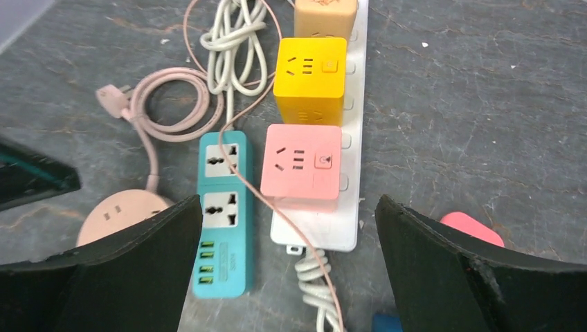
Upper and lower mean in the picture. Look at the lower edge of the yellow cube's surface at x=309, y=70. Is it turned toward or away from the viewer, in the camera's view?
Toward the viewer.
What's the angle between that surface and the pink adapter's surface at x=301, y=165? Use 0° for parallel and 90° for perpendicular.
1°.
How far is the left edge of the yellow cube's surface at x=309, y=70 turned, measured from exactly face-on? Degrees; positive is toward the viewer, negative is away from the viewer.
-5
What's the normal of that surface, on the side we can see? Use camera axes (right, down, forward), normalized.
x=-0.12, y=-0.29, z=-0.95
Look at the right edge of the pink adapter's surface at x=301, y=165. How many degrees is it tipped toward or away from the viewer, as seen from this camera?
Toward the viewer by 6°.
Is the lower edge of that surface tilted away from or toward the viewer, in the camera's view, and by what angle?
Toward the viewer by 18°.
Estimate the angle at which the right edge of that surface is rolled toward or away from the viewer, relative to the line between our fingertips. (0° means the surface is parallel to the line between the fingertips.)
Toward the viewer by 7°.
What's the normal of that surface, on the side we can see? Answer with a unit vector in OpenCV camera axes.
x=-0.12, y=-0.31, z=-0.94
